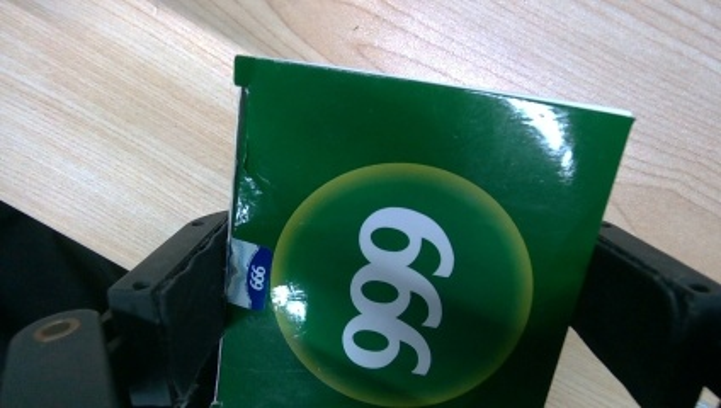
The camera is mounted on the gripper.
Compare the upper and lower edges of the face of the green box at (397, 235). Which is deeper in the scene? Lower.
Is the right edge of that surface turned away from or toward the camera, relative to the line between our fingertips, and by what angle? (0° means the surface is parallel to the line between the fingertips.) 6 degrees toward.
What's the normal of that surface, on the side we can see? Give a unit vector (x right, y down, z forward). [-0.09, 0.19, -0.98]
